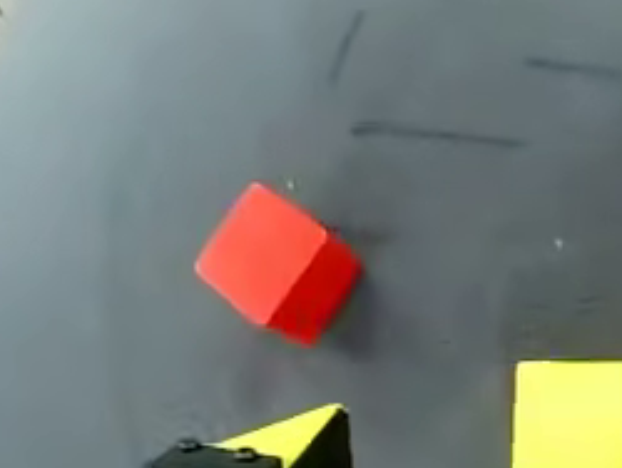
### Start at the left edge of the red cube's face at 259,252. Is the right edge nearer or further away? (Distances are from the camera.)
Nearer

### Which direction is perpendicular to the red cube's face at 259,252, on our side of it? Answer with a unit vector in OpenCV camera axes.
x=-0.37, y=-0.27, z=-0.89

